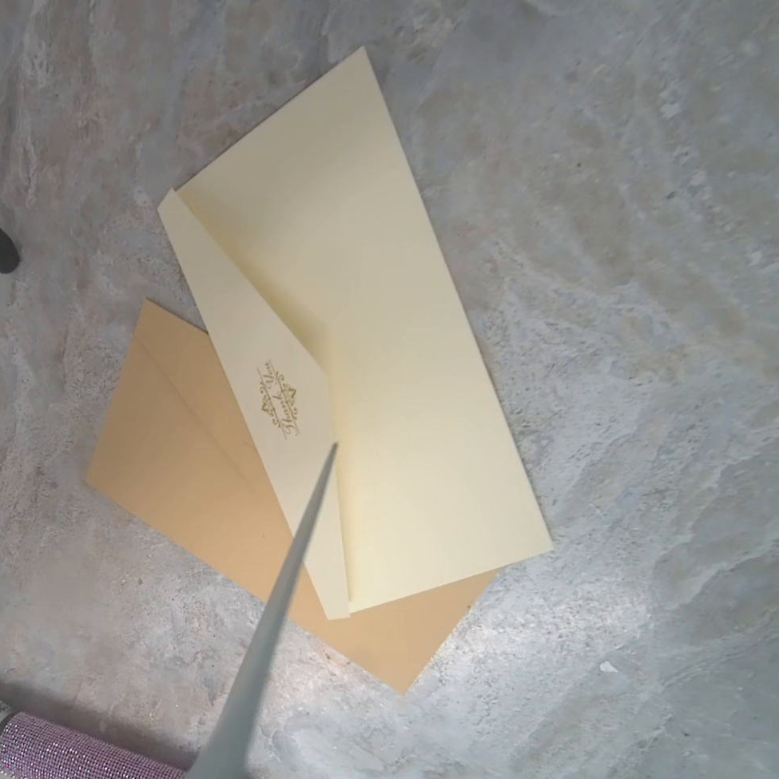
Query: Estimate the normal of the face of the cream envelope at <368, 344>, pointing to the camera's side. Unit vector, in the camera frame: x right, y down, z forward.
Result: [-0.07, 0.09, -0.99]
